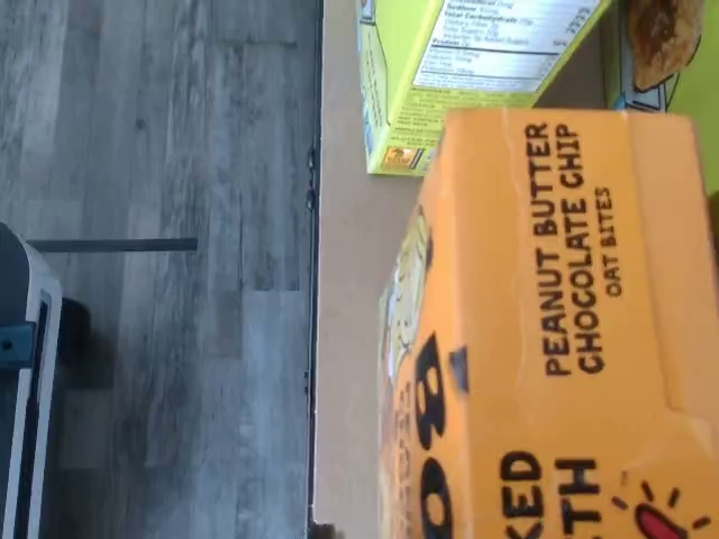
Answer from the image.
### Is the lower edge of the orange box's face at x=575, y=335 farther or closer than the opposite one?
Closer

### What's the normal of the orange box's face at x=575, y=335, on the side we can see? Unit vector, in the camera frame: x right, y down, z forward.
[0.01, -0.29, -0.96]

